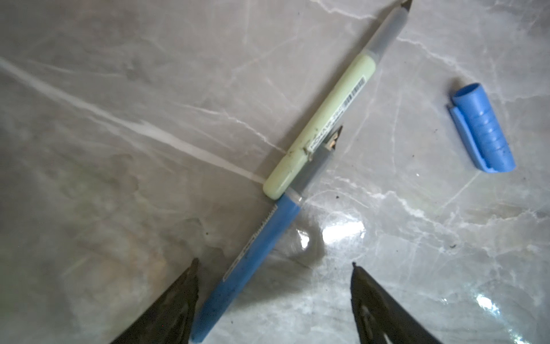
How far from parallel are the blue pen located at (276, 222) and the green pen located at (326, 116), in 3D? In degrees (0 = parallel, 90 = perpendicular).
7°
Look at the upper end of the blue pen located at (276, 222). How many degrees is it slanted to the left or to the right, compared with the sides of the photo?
35° right
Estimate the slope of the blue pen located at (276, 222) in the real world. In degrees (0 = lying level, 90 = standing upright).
3°
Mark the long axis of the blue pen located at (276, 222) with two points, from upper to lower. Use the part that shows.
(342, 127) and (192, 341)
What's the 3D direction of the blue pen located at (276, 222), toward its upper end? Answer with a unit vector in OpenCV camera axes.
x=0.61, y=-0.79, z=0.09
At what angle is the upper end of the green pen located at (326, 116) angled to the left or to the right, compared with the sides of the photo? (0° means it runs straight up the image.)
36° right
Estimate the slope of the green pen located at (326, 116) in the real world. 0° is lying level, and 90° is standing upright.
4°
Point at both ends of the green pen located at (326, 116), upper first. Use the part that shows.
(411, 0) and (267, 195)
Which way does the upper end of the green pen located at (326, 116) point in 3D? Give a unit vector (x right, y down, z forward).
x=0.62, y=-0.78, z=-0.04
